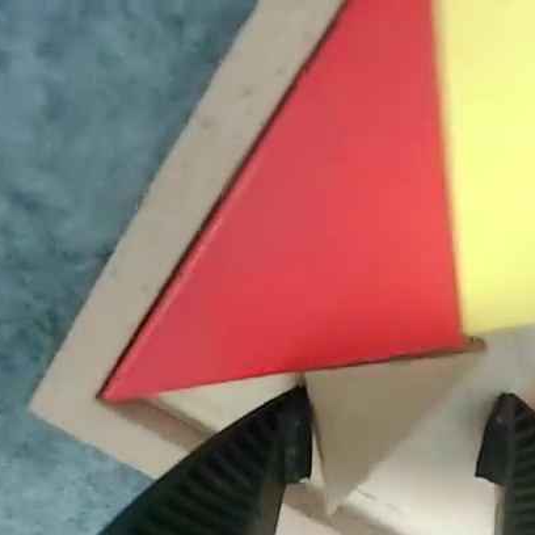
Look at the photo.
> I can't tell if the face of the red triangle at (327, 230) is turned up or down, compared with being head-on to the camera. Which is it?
down
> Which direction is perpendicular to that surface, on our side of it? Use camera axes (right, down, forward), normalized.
[-0.08, 0.34, -0.94]
